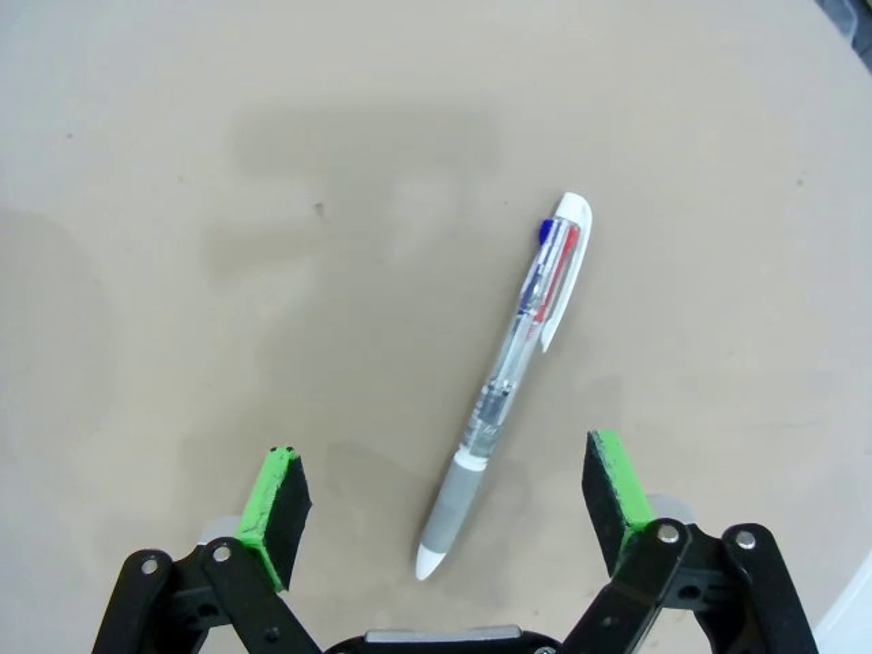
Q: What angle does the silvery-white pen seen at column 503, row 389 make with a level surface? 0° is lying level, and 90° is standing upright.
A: 3°
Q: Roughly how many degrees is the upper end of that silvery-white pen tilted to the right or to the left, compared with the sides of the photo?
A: right by 24°
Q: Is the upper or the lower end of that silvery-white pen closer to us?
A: upper
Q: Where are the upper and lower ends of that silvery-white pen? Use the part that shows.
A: column 582, row 197 and column 415, row 577
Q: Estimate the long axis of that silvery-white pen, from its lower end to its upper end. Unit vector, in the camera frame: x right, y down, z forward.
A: x=0.38, y=-0.92, z=-0.09
